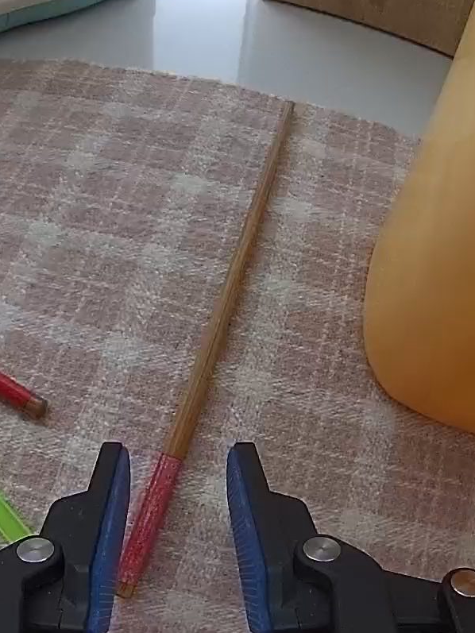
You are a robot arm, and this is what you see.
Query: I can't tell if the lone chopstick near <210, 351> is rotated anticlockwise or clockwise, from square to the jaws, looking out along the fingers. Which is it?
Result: Clockwise.
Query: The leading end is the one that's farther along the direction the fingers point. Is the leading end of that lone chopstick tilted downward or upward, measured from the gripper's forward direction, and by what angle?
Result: 51 degrees upward.
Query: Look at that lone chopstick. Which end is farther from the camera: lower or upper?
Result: The upper end.
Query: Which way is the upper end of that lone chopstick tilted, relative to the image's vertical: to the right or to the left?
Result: To the right.
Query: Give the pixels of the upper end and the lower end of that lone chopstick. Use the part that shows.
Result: <291, 103> and <121, 597>
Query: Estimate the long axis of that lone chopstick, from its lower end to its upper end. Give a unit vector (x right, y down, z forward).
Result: (0.28, -0.85, 0.45)
